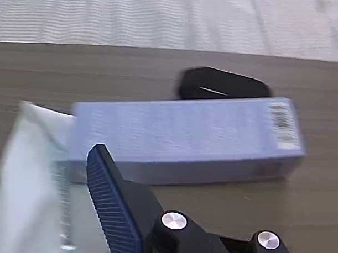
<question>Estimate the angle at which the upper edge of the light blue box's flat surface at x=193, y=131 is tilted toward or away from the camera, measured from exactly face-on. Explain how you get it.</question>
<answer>Normal (right, down, forward): (0.10, -0.54, -0.83)
Result: Away from the camera by 33°.</answer>
